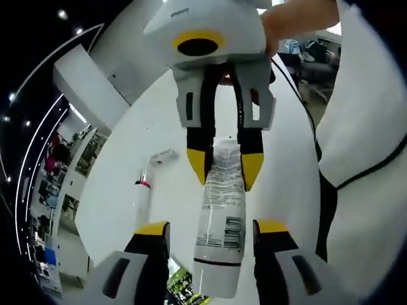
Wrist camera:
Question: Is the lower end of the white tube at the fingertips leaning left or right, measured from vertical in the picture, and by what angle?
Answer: Left by 5 degrees

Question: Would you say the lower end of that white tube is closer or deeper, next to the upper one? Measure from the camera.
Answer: Closer

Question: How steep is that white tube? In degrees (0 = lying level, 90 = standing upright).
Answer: 9 degrees

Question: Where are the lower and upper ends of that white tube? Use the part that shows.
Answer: (212, 297) and (226, 139)

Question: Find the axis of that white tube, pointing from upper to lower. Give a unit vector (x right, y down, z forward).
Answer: (-0.15, 0.72, -0.68)

